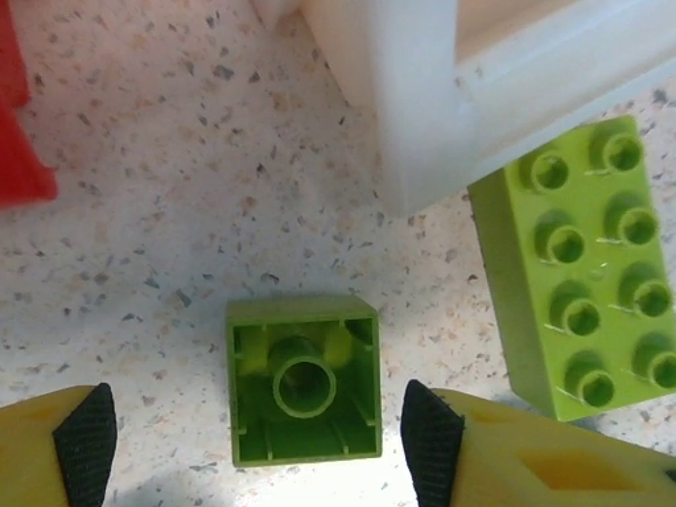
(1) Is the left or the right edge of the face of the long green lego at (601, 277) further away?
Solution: the right edge
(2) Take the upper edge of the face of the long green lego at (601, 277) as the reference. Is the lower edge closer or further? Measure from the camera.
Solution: further
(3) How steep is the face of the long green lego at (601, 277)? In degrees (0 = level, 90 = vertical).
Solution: 3°
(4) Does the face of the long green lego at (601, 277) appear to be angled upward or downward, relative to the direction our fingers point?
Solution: up
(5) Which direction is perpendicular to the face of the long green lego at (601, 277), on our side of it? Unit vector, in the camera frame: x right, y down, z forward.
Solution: (0.16, 0.11, -0.98)
